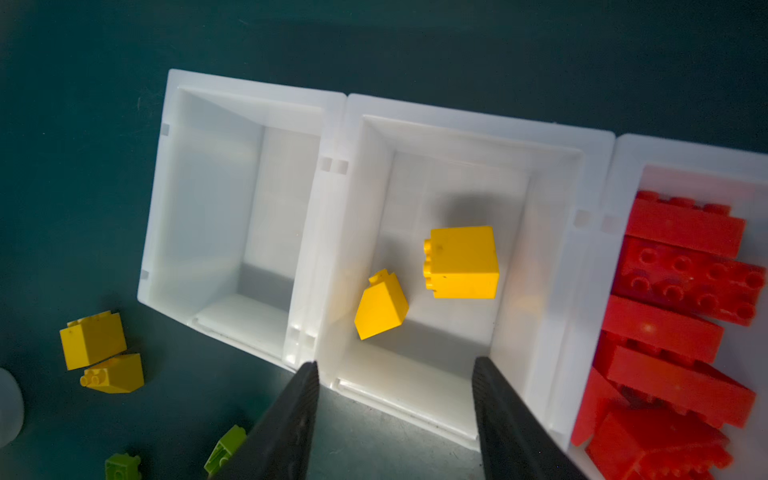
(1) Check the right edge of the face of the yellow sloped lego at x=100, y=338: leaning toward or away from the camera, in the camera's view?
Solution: Away from the camera.
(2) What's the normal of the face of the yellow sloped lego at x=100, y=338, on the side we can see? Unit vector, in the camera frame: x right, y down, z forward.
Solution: x=0.89, y=-0.26, z=-0.36
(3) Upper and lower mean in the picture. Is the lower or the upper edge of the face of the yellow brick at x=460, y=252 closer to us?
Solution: The lower edge.
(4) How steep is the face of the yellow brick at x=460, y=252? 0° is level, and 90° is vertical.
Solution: 22°.
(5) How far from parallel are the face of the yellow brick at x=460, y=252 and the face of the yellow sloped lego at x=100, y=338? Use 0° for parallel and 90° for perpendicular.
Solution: 75°.
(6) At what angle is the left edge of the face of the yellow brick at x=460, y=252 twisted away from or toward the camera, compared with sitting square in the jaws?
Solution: 10° away from the camera.
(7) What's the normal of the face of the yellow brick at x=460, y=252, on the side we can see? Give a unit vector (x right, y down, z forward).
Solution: x=-0.17, y=-0.27, z=-0.95
